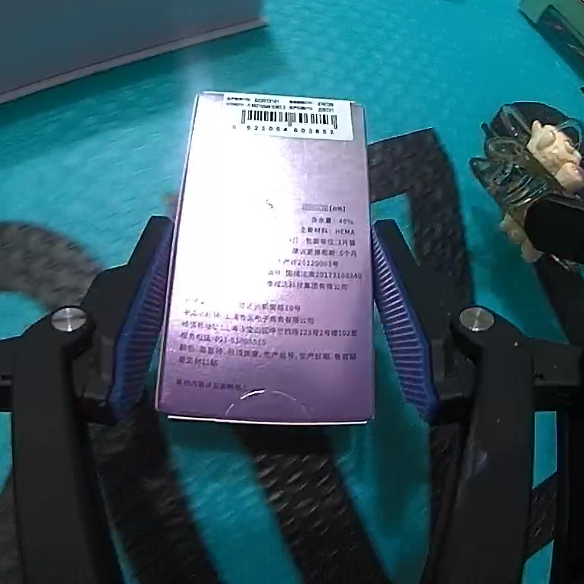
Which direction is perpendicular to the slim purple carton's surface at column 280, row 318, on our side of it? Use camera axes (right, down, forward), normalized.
x=0.18, y=-0.16, z=-0.97
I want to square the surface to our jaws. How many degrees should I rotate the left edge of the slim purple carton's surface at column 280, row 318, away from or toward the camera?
Turn it away from the camera by 7 deg.
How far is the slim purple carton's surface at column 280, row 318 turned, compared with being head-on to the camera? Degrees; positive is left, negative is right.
-9
